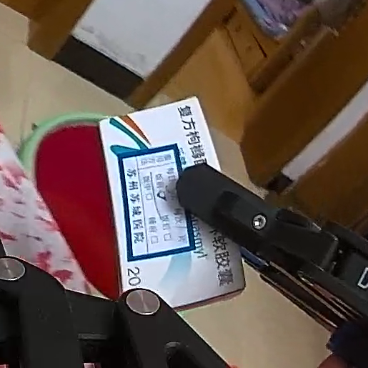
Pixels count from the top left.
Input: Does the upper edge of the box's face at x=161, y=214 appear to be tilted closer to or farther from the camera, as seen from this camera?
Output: Farther.
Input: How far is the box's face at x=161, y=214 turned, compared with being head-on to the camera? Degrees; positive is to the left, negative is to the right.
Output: -1
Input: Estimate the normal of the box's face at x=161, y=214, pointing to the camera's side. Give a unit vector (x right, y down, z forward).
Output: (0.05, -0.35, -0.94)
